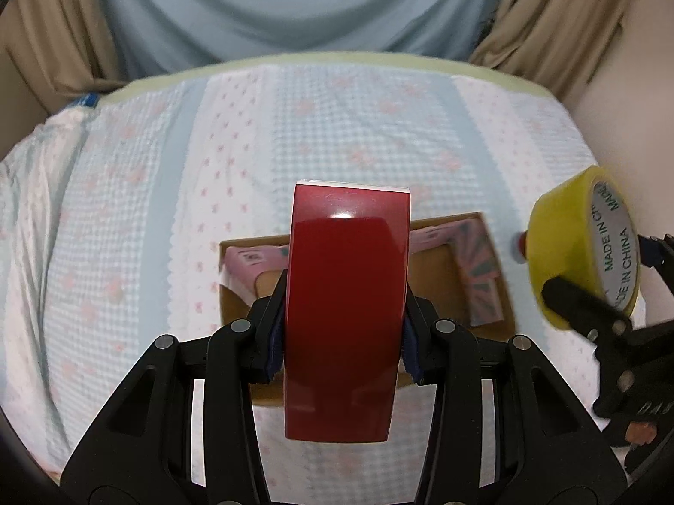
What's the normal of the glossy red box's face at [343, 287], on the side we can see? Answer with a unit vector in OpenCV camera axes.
x=0.00, y=-0.05, z=-1.00

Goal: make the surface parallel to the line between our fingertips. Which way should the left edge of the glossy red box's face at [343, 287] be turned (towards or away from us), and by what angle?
Turn it away from us by 1°

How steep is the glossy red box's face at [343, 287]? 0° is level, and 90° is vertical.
14°

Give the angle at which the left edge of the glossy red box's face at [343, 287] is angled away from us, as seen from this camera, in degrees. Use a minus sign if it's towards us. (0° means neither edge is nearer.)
-2

